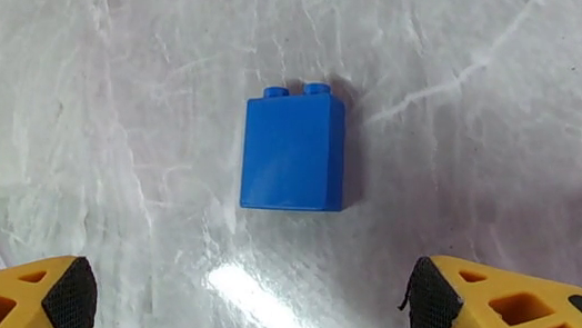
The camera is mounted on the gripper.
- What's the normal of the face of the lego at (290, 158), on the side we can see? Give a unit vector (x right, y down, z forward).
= (-0.42, -0.10, -0.90)
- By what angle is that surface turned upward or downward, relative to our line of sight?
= 7 degrees up
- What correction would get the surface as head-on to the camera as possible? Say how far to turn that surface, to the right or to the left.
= turn it 25 degrees right
